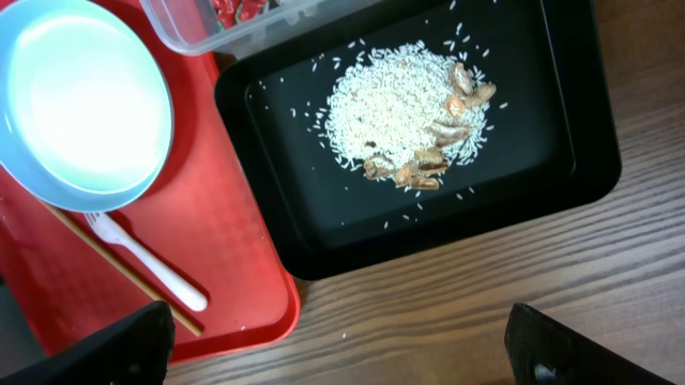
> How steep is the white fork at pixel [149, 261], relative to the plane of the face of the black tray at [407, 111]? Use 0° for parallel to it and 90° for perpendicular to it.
0 degrees
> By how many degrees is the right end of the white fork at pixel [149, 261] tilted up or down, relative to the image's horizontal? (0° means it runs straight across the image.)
down by 39 degrees
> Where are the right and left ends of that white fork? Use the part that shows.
[206, 307] and [87, 212]
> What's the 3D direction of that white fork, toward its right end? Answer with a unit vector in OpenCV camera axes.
(0.75, 0.65, 0.09)
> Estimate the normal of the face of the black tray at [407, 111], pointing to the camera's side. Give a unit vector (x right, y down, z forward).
(-0.09, 0.25, -0.96)
